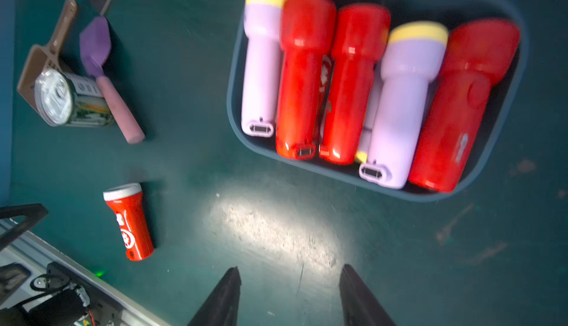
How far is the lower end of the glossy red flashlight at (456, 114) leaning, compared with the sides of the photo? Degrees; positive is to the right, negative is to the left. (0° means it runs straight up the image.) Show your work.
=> Ends: lower (430, 189); upper (490, 19)
Result: -19
